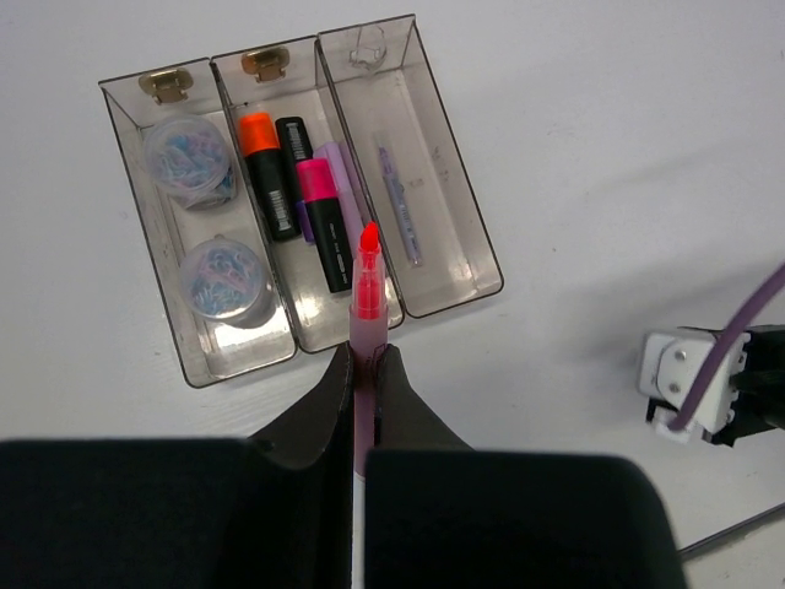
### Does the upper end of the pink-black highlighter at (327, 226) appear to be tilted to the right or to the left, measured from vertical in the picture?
left

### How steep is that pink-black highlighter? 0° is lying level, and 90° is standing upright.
7 degrees

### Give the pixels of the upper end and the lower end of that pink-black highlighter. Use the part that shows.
(310, 159) and (344, 291)

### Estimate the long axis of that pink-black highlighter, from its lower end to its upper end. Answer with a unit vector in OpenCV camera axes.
(-0.25, -0.97, -0.03)

